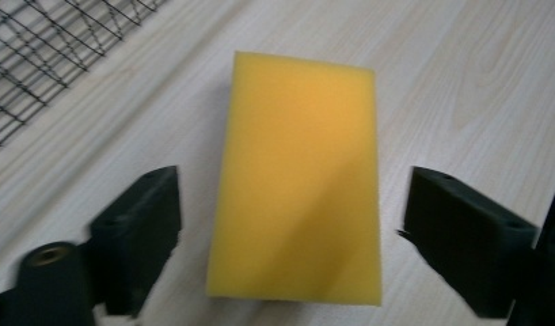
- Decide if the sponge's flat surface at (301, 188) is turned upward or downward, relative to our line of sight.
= up
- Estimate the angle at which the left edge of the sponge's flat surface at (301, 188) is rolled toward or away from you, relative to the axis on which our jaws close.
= toward by 7°
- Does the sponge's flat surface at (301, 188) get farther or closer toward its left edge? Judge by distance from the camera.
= closer
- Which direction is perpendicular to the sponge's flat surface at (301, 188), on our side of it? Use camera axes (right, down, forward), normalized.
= (0.16, -0.30, -0.94)
